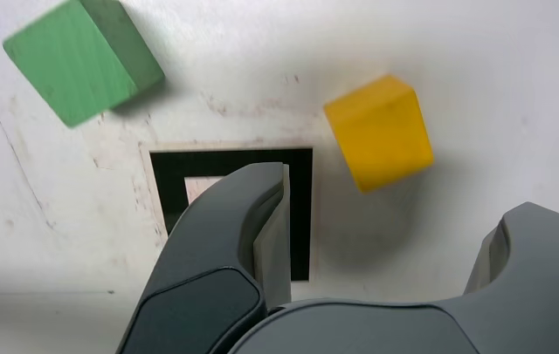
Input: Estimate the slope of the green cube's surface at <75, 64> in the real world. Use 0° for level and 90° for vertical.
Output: 2°
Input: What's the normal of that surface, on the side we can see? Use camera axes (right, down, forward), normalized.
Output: (0.07, 0.41, -0.91)
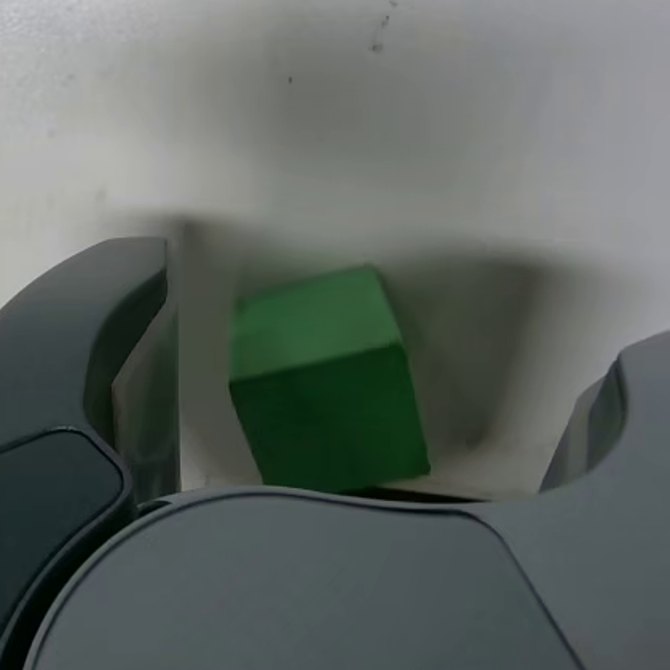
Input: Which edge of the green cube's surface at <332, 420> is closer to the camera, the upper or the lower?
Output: Upper
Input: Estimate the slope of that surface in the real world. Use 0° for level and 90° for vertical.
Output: 2°
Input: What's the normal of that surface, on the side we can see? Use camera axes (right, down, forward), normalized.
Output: (0.14, 0.49, -0.86)
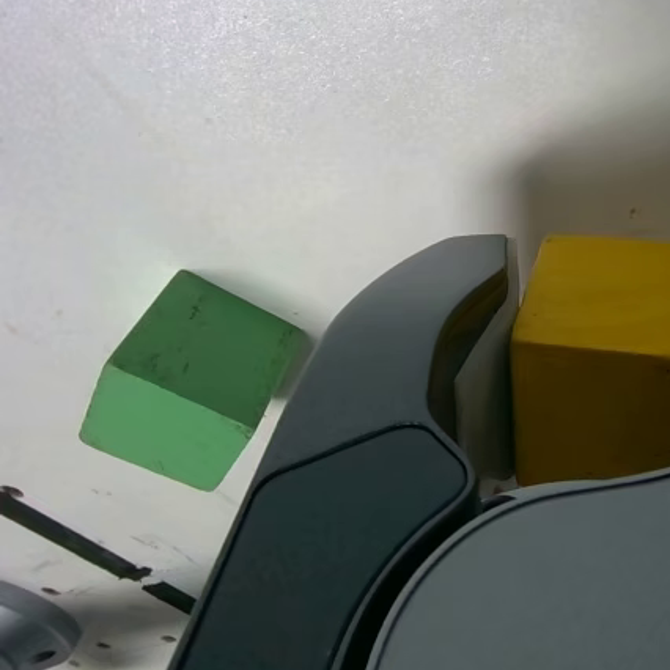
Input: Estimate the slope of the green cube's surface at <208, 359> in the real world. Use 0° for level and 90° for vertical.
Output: 87°
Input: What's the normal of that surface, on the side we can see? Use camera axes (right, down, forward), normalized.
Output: (0.40, -0.54, -0.74)
